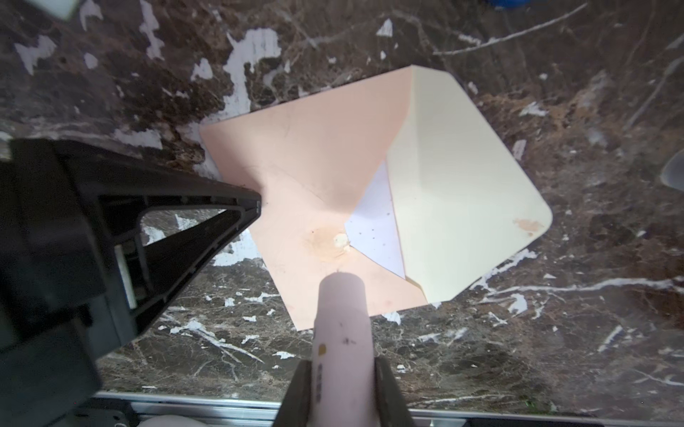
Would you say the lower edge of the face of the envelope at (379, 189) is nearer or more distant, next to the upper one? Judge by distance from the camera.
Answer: More distant
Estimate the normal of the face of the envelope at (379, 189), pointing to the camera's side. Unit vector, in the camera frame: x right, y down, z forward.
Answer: (0.03, 0.51, -0.86)
